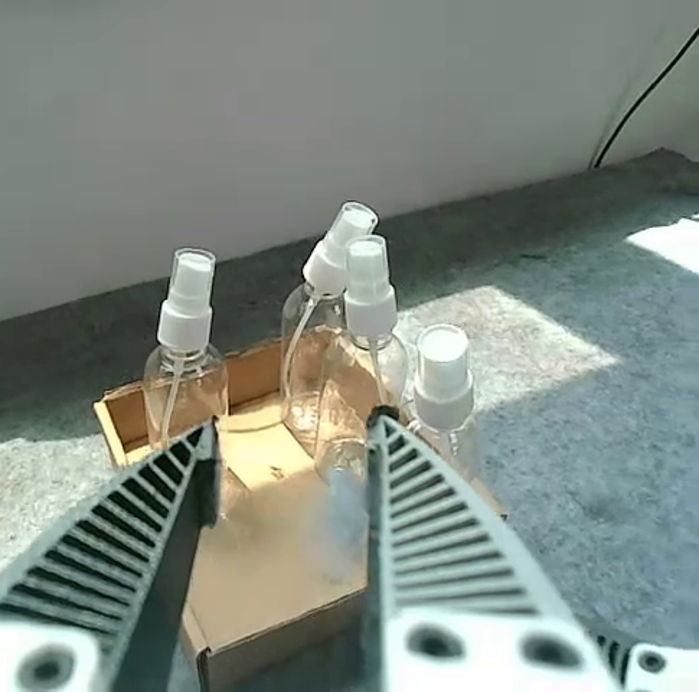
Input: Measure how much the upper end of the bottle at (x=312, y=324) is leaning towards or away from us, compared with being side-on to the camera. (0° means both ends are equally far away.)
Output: 42 deg towards
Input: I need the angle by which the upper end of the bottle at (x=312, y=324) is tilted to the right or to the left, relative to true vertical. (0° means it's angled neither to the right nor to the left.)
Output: 7 deg right
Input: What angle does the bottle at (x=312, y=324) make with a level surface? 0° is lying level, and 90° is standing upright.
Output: 83 deg
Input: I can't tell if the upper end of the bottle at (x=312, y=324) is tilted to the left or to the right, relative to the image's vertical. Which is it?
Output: right
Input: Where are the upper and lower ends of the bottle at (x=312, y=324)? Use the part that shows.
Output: (x=341, y=199) and (x=284, y=446)
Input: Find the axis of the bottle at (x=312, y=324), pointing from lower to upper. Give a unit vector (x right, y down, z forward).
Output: (0.21, -0.73, -0.65)
